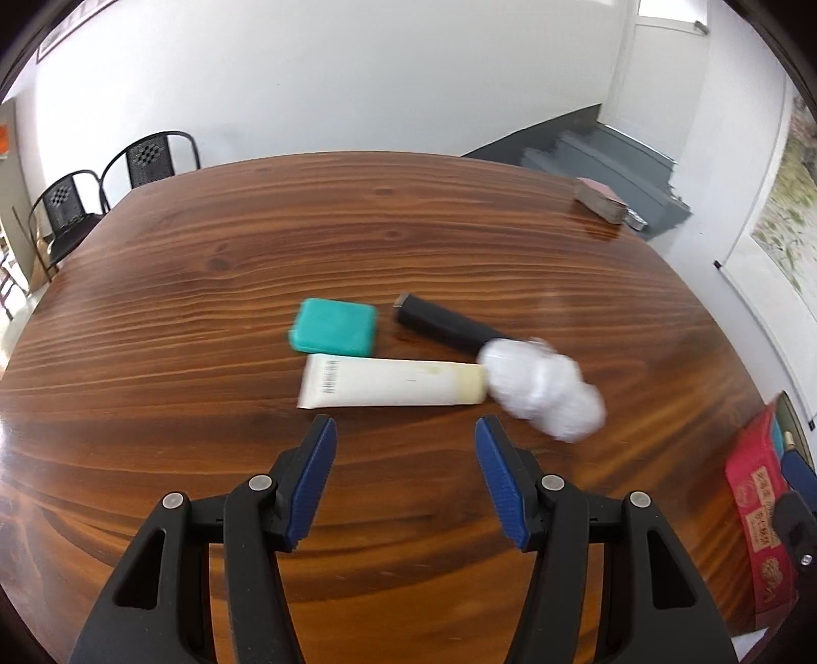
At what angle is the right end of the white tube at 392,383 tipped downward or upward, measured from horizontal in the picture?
2° down.
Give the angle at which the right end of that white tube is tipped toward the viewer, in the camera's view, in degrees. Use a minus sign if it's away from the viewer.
0
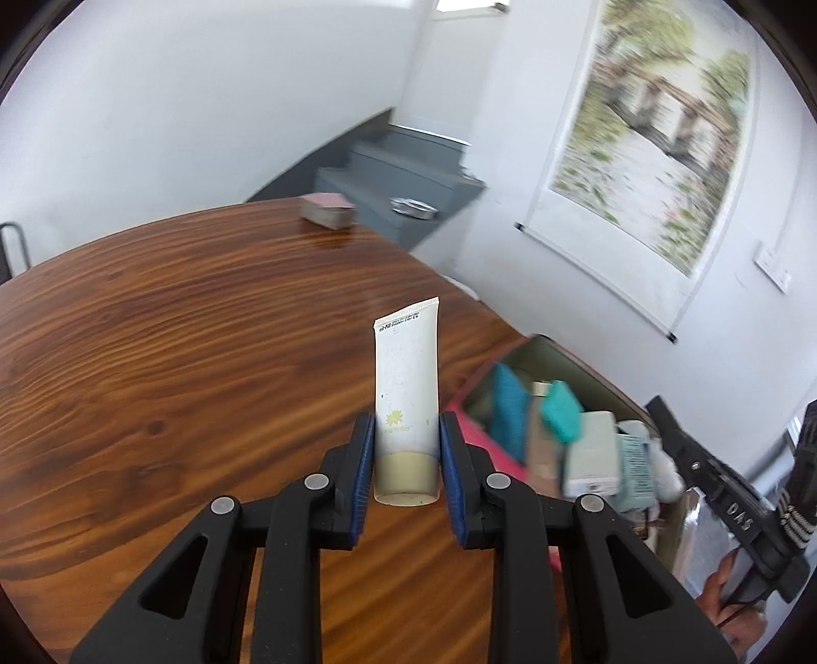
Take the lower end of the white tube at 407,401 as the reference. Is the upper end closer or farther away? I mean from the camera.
Farther away.
